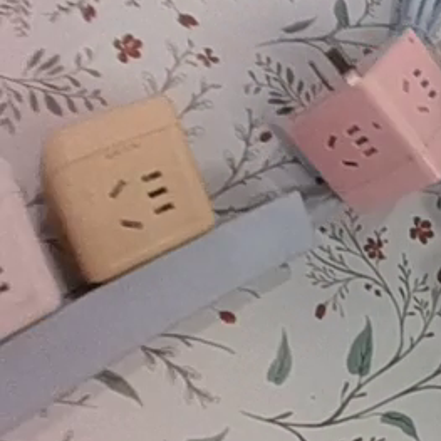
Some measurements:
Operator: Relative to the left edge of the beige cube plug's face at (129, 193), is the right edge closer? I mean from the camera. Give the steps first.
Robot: Normal (right, down, forward): [0.35, -0.20, -0.92]
Result: no
